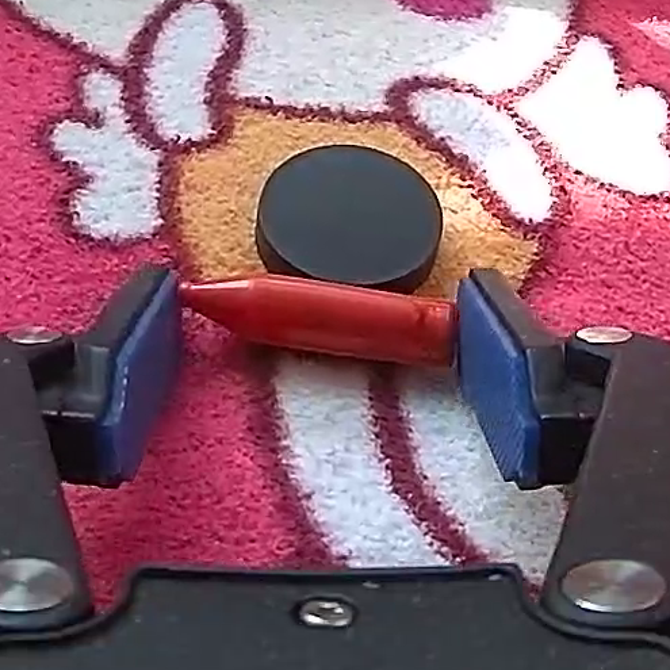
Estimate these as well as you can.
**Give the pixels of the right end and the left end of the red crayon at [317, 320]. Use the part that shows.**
[454, 339] and [180, 297]

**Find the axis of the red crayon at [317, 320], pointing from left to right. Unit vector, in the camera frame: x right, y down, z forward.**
x=0.99, y=0.15, z=0.01

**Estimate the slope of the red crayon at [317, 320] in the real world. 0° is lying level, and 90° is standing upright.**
1 degree

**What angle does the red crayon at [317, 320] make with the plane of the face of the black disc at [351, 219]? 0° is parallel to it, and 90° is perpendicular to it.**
1 degree

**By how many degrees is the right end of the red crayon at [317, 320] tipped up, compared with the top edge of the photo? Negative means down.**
-9

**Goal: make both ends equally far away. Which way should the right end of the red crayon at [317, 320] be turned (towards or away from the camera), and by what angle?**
0 degrees

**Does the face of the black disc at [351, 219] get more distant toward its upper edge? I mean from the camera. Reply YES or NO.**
YES

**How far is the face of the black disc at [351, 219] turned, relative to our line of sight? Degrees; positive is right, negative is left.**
6

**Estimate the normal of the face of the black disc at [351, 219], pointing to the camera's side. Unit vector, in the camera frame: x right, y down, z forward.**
x=0.07, y=-0.57, z=-0.82

